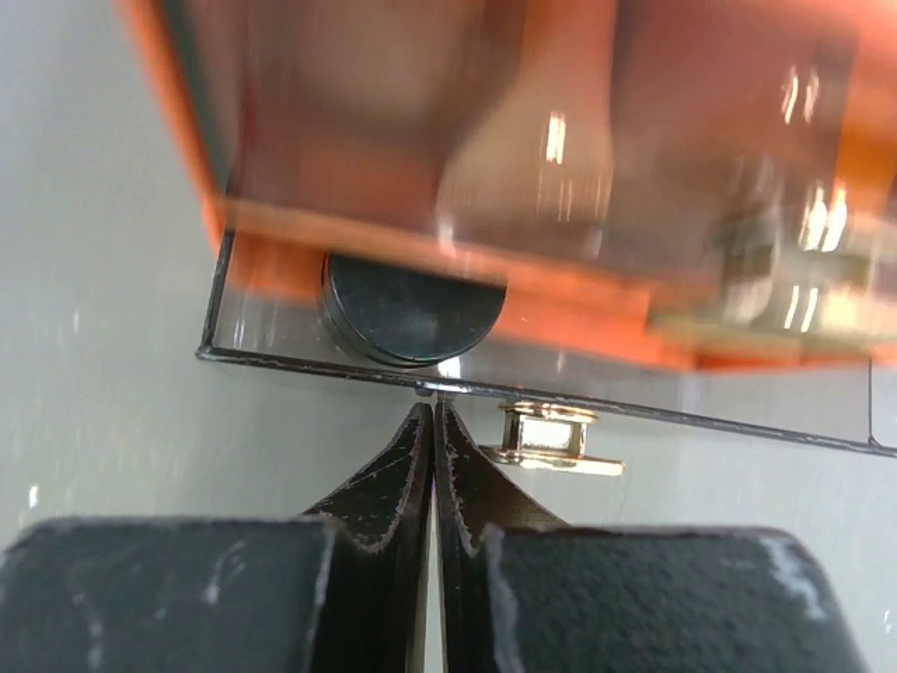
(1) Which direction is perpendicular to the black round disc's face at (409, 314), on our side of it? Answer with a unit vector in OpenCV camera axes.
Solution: [0.36, -0.16, -0.92]
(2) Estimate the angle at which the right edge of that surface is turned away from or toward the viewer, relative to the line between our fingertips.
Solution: 20° away
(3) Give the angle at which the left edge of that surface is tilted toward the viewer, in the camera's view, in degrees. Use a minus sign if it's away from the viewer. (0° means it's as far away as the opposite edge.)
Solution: 18
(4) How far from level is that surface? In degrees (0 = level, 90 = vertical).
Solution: 5°
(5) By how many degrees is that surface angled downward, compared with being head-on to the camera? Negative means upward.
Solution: -12
